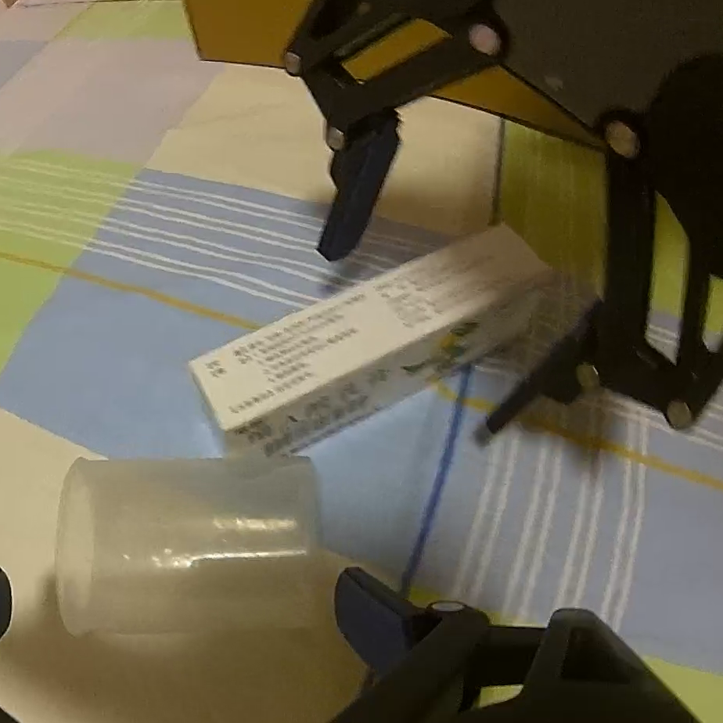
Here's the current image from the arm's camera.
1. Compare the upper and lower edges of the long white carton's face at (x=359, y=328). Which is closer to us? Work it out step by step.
Normal (right, down, forward): (0.08, -0.53, -0.84)
Result: Lower
